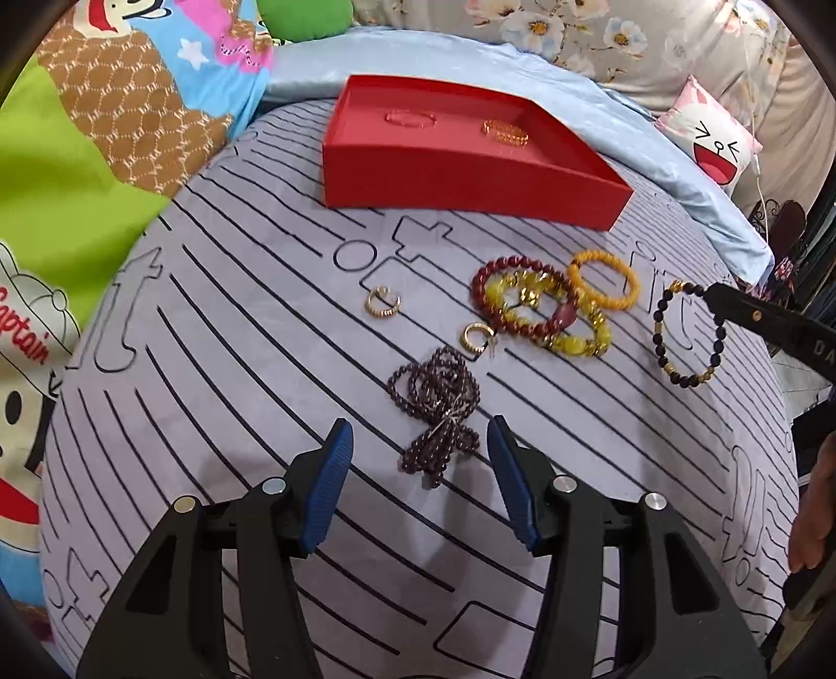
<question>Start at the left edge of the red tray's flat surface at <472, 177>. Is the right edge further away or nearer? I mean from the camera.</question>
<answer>further away</answer>
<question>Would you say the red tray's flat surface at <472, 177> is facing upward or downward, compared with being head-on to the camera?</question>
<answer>down</answer>
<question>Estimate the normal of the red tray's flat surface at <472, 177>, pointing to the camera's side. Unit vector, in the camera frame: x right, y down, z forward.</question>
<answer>x=0.11, y=0.87, z=-0.48</answer>
